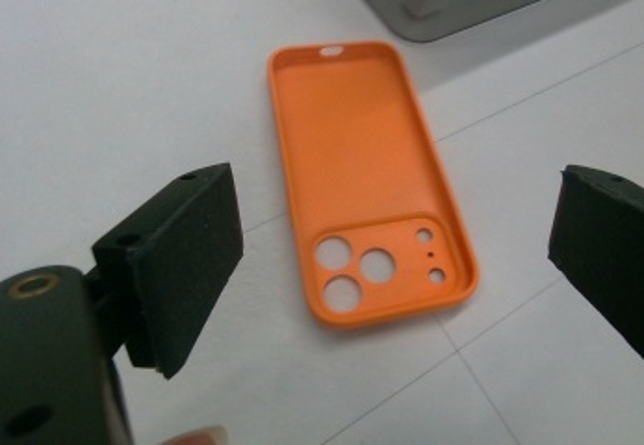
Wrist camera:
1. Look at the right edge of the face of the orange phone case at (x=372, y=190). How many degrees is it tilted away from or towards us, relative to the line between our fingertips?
6 deg away
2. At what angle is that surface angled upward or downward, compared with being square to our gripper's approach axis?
42 deg up
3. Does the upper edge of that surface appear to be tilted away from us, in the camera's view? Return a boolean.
true
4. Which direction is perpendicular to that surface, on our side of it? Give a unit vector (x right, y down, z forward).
(0.00, -0.41, -0.91)
